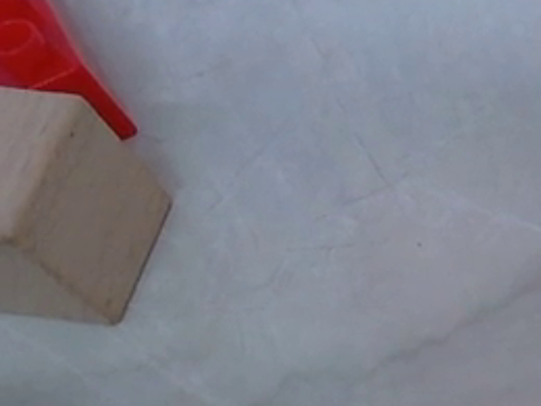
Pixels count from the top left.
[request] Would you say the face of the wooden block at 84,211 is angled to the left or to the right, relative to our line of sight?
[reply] To the right
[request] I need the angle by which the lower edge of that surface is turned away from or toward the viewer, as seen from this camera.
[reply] 4° away from the viewer
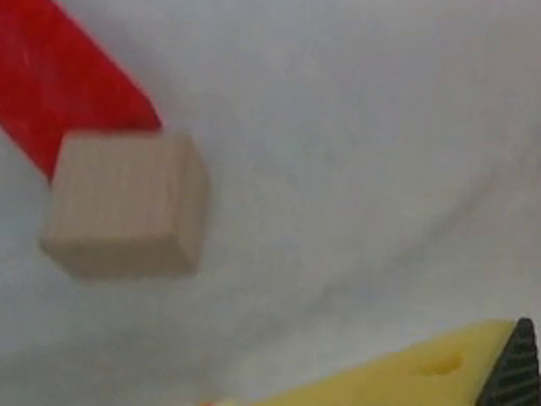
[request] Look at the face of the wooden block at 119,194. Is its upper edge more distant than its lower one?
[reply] Yes
